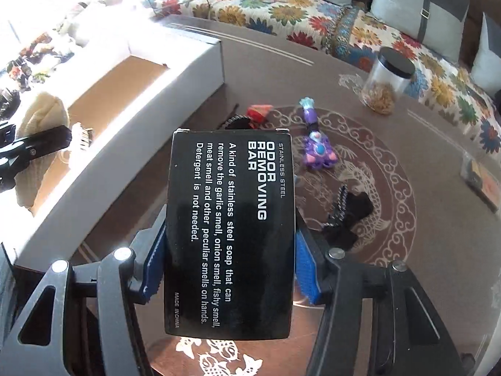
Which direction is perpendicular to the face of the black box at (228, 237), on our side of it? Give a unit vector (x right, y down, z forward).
(0.06, -0.21, -0.98)

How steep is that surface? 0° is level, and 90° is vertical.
11°

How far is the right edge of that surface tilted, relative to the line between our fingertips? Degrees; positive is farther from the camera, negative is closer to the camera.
-2

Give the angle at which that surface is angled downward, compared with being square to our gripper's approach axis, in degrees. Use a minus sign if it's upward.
-36

